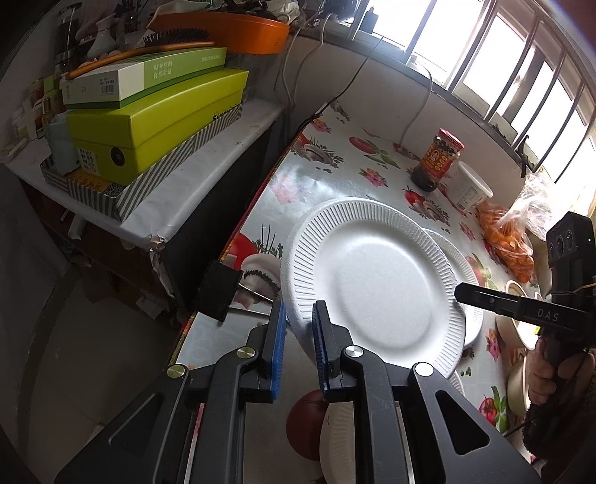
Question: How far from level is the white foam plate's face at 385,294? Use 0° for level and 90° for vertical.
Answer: 4°

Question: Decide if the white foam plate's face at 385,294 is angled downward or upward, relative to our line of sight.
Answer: Upward

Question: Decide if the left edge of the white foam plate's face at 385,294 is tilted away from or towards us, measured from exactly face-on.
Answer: Towards us

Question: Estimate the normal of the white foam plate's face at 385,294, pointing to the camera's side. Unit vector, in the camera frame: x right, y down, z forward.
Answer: (0.27, -0.54, -0.80)

